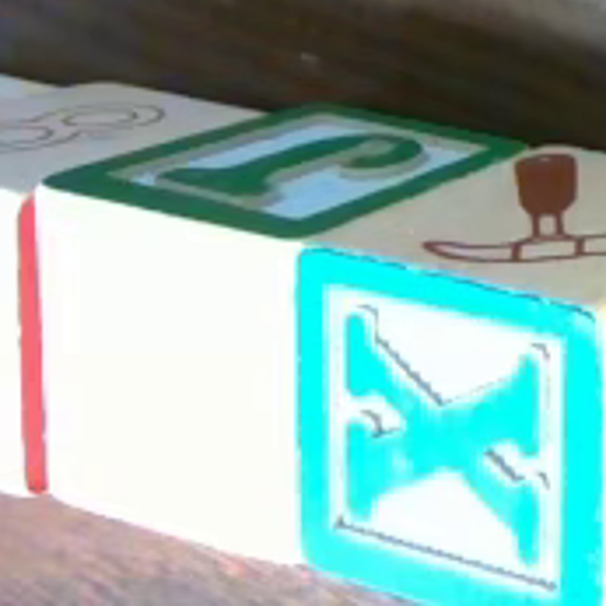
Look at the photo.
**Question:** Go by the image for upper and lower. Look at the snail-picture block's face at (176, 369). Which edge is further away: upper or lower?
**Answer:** lower

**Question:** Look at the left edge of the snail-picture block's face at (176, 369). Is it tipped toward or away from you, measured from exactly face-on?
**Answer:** away

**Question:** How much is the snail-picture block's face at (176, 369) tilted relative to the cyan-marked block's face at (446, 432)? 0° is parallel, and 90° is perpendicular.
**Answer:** 1 degree

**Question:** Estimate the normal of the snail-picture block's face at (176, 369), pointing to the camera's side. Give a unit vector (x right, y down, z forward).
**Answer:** x=-0.73, y=0.32, z=-0.61

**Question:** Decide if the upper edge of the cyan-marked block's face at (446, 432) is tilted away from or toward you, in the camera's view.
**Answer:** toward

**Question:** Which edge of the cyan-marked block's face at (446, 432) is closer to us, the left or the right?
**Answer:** right

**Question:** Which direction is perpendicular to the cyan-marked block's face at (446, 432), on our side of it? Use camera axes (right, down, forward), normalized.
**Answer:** x=-0.73, y=0.31, z=-0.61

